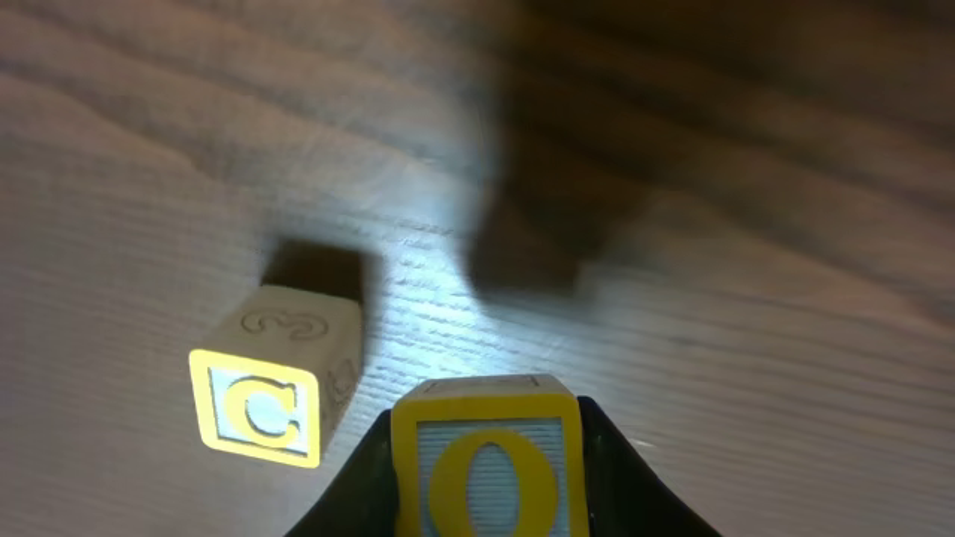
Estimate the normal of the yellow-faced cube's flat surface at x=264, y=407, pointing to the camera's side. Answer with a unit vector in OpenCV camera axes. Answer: [-0.10, 0.44, -0.89]
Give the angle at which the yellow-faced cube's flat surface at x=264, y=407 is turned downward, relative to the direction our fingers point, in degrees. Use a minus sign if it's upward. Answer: 1
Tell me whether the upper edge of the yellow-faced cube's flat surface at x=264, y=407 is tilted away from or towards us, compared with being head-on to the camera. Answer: towards
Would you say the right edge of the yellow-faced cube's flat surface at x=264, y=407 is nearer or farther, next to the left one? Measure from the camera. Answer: nearer
